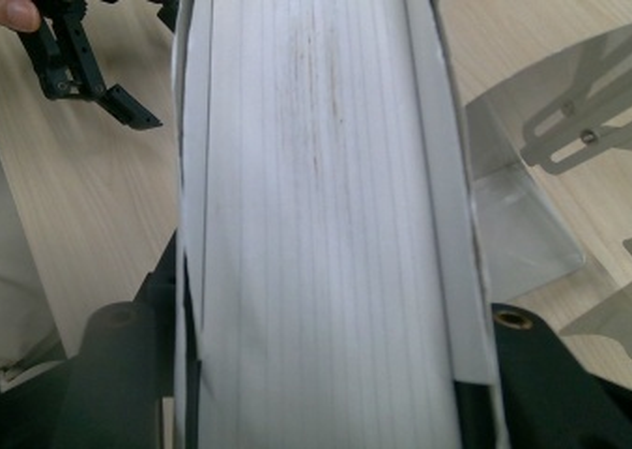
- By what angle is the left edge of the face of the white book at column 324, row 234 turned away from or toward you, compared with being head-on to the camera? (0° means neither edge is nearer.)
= 7° toward me.
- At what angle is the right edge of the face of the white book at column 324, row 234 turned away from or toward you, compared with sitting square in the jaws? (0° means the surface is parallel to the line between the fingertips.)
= 4° toward me.
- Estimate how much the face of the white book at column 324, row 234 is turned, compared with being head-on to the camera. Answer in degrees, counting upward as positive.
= 12
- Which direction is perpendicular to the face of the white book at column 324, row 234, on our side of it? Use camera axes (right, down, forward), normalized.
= x=0.09, y=-0.23, z=-0.97
